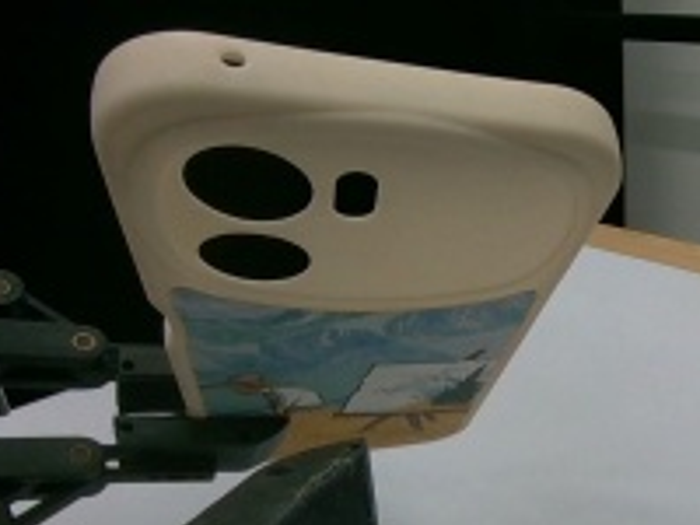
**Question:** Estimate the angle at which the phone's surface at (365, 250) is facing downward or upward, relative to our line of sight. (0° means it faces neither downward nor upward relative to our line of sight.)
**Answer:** 56° down

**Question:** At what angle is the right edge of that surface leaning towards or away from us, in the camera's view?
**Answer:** 6° away

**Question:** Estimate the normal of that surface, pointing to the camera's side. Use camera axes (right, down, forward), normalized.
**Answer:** (0.05, 0.84, -0.54)

